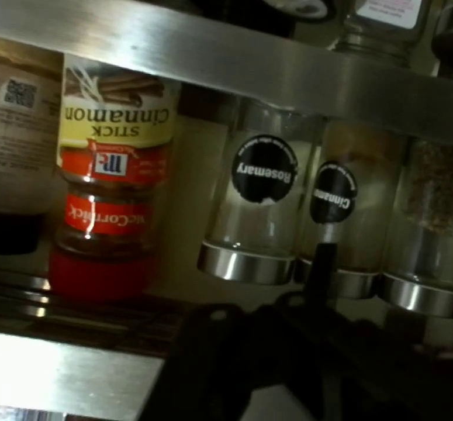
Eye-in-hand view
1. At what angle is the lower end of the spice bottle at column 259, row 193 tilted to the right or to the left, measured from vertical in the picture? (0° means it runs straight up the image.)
left by 9°
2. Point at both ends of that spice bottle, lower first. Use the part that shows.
column 244, row 282 and column 273, row 103
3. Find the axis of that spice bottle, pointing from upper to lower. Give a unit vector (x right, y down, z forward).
x=-0.16, y=0.99, z=0.03
